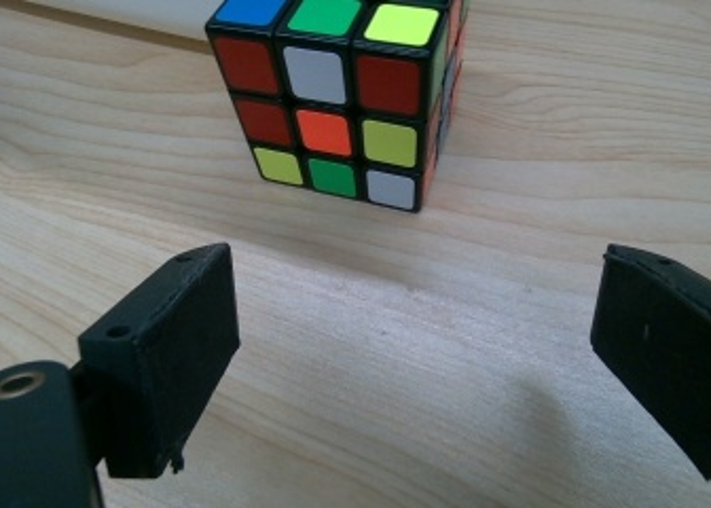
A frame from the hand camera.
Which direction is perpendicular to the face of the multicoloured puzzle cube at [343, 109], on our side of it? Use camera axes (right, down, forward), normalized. (-0.31, 0.81, -0.50)
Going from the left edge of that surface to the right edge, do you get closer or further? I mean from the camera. closer
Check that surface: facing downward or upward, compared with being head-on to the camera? downward
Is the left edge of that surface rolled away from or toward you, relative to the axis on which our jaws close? away from me
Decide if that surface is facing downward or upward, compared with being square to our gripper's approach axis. downward
